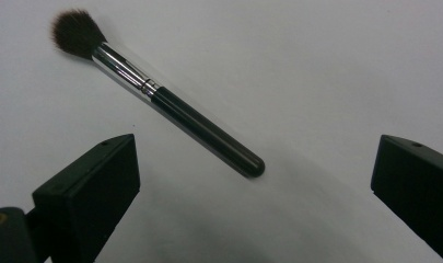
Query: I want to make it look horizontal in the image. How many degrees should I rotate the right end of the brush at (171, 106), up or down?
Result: Turn it up by 37 degrees
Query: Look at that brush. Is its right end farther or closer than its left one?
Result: Closer
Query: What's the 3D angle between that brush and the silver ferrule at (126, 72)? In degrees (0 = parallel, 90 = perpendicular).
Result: 1 degree
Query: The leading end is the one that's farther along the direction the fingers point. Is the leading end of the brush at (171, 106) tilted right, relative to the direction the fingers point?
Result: No
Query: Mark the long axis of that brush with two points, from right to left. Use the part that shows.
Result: (261, 174) and (55, 19)
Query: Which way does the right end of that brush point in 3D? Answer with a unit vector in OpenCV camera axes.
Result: [0.80, 0.59, -0.14]
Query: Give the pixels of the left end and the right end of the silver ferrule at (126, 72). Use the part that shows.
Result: (95, 49) and (154, 93)
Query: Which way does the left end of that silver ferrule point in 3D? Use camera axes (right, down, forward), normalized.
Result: [-0.80, -0.59, 0.13]
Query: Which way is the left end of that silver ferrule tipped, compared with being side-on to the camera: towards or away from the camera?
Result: Away
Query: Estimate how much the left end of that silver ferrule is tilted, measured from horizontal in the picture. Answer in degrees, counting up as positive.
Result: 37
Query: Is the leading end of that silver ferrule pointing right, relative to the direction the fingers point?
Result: No
